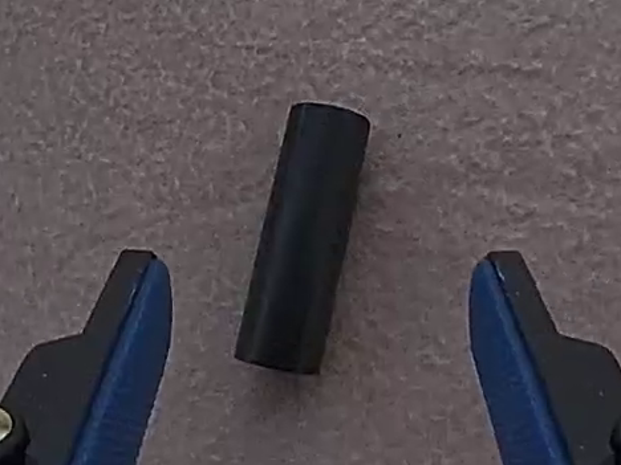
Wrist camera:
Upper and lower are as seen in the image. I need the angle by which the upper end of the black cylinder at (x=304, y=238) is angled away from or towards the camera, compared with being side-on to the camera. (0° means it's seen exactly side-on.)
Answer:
Away by 4 degrees.
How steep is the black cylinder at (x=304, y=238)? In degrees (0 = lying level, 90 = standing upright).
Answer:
2 degrees.
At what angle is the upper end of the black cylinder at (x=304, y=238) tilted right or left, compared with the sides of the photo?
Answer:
Right by 11 degrees.
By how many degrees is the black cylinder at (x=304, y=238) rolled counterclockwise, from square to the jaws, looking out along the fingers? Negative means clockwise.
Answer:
-13
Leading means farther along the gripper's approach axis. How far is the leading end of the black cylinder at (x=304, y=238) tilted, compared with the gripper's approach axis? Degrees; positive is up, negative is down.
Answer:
59
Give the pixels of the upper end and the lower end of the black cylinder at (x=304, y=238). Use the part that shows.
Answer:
(x=331, y=104) and (x=277, y=371)
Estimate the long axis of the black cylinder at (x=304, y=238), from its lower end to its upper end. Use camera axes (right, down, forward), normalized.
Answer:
[0.19, -0.98, 0.08]
